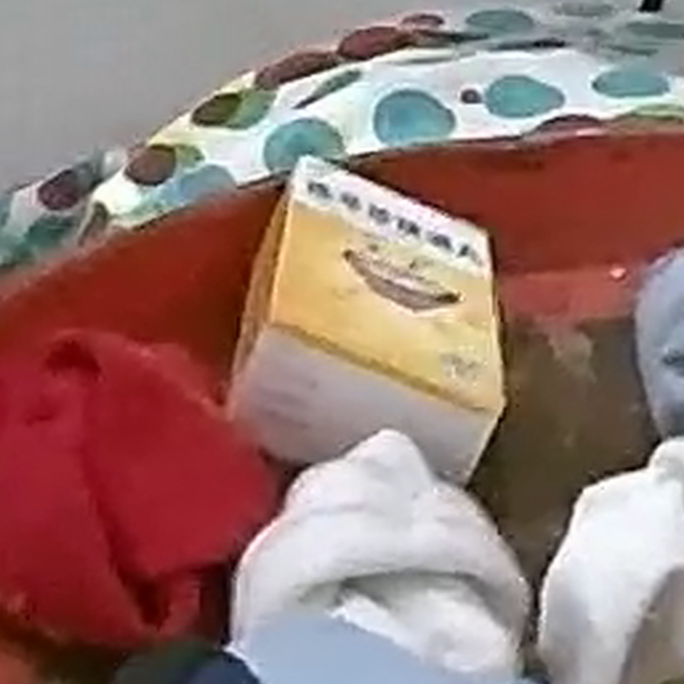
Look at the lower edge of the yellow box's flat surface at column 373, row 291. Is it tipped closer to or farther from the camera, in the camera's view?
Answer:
closer
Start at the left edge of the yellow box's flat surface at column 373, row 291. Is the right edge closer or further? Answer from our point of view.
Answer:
further
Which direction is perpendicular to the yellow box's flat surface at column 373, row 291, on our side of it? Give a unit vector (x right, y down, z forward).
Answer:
x=0.38, y=-0.80, z=-0.46
